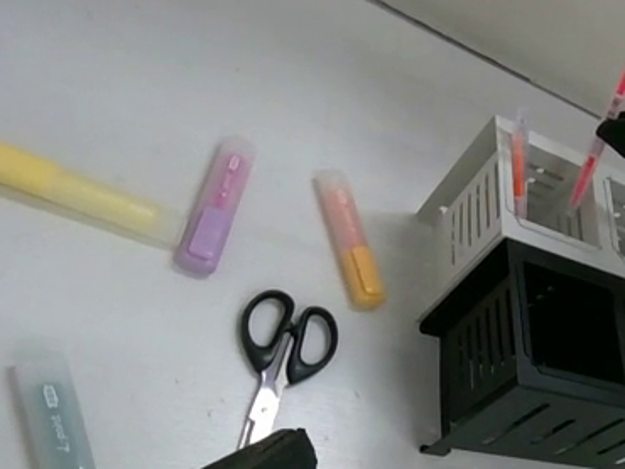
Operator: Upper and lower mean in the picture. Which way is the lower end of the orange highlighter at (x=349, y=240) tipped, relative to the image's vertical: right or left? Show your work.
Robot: Ends: lower (x=372, y=308); upper (x=326, y=170)
Result: Right.
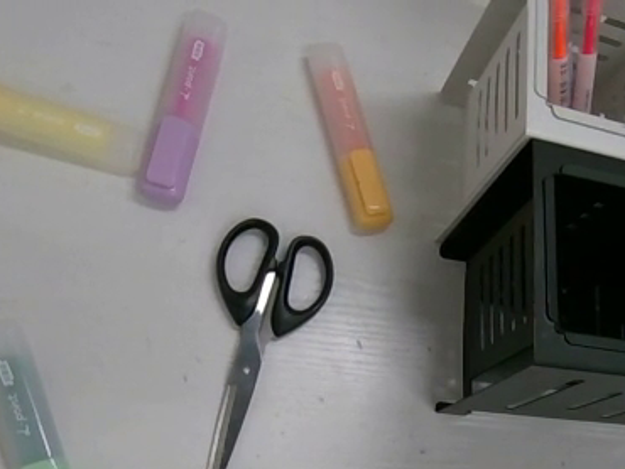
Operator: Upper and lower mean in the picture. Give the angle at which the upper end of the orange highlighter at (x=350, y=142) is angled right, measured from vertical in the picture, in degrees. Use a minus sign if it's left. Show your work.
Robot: Ends: upper (x=320, y=43); lower (x=377, y=231)
Result: -17
